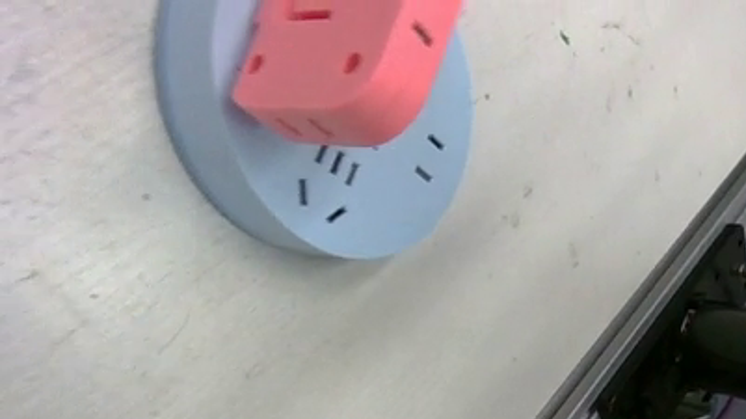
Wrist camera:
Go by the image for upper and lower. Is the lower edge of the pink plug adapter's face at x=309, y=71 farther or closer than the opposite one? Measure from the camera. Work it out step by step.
Normal (right, down, forward): x=-0.64, y=-0.44, z=-0.63
Result: closer

